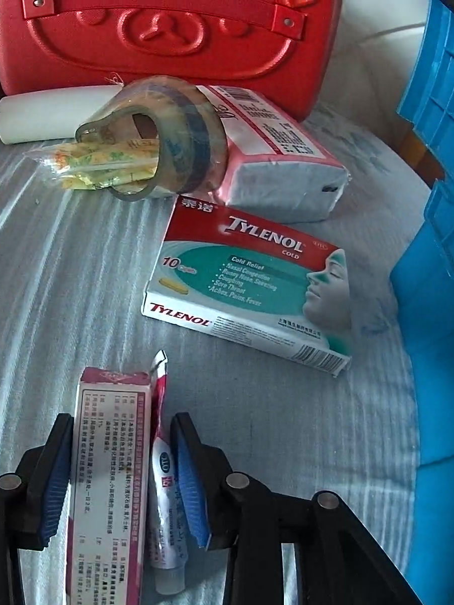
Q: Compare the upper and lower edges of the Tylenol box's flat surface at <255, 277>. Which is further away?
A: upper
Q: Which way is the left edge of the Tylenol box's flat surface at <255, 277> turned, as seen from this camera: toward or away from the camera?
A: toward
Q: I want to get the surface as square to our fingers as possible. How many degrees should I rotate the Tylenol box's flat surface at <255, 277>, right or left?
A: turn it right by 1°
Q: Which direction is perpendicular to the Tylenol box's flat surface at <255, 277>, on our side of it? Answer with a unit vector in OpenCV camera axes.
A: [0.28, -0.48, -0.83]
